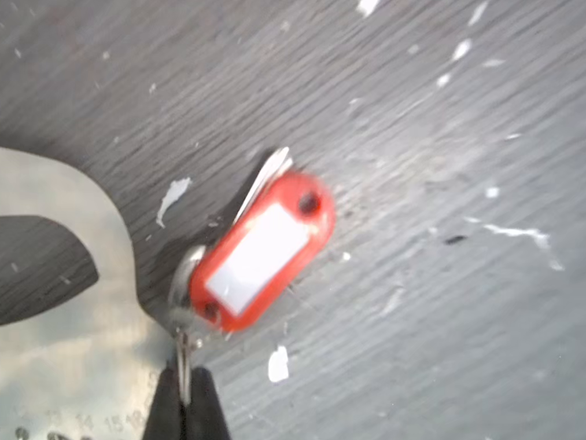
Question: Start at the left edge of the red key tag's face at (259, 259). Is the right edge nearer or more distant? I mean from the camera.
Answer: more distant

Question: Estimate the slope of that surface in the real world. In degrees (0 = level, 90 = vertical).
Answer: 1°

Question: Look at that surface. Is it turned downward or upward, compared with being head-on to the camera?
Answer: downward

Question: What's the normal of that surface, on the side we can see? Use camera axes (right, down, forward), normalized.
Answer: x=0.22, y=0.28, z=-0.94

